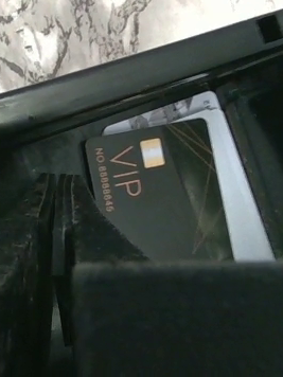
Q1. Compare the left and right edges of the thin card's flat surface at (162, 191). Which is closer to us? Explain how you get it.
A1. Normal (right, down, forward): (0.39, 0.03, -0.92)
Result: left

